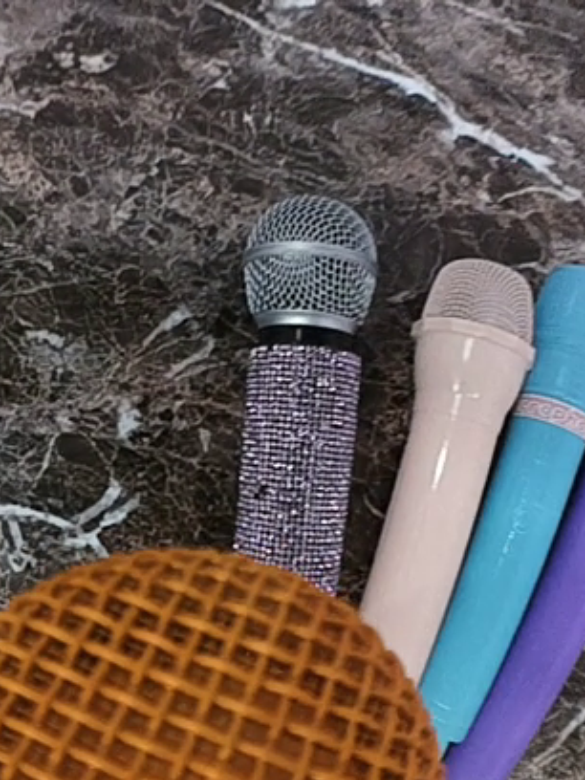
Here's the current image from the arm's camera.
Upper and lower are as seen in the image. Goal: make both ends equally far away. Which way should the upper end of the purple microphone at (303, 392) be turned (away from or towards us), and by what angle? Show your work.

Ends: upper (313, 197); lower (286, 587)
Axis, lower to upper (right, down, forward): (0.07, -1.00, 0.05)
Result: Turn it 3 deg towards us.

